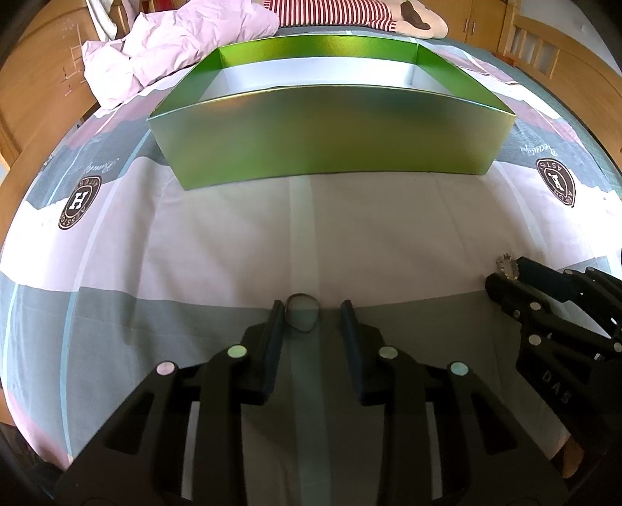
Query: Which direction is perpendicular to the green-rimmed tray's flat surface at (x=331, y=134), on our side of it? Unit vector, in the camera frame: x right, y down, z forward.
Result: [0.08, 0.88, -0.47]
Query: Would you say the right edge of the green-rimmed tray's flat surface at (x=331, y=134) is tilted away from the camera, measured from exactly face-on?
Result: yep
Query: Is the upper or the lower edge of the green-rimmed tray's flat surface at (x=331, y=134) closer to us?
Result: upper
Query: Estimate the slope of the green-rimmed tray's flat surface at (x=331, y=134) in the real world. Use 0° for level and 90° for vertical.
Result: 90°
